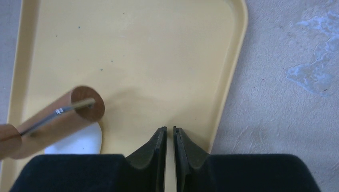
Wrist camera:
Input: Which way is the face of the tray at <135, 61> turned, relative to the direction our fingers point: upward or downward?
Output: Up
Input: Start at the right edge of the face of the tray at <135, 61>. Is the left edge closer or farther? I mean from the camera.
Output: Farther
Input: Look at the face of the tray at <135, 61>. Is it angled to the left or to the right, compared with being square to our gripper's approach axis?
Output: Left
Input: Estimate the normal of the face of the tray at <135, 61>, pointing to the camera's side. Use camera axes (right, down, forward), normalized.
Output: x=-0.28, y=0.04, z=-0.96
